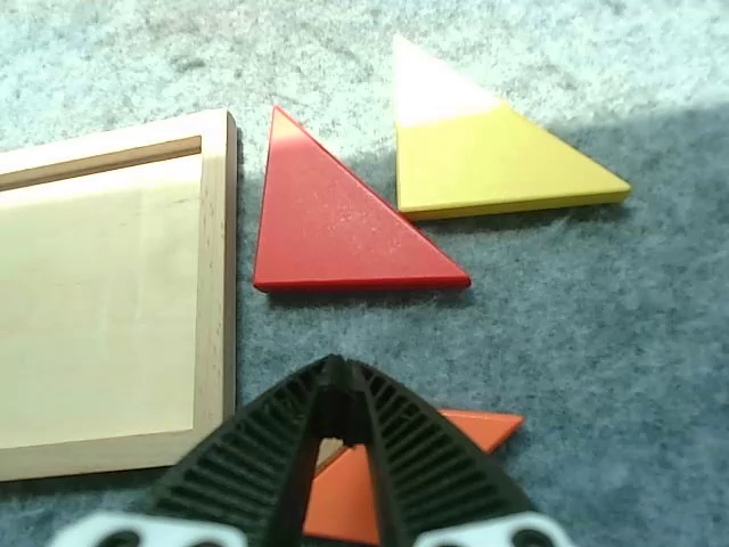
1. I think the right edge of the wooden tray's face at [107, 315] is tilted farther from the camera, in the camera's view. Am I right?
no
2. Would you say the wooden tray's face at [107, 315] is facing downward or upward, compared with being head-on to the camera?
upward
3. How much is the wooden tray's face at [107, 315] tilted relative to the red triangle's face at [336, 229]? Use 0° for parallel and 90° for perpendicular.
0°
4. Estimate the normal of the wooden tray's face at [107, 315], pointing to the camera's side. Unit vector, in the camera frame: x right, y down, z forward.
x=-0.23, y=-0.32, z=-0.92
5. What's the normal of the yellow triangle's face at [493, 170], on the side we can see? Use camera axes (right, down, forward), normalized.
x=-0.24, y=-0.35, z=-0.91
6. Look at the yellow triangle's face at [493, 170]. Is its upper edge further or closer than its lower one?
further
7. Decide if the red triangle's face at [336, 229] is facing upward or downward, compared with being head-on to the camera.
upward
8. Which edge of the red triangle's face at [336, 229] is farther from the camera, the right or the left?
the left edge
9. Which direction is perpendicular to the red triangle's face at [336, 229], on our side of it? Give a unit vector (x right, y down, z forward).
x=-0.23, y=-0.31, z=-0.92
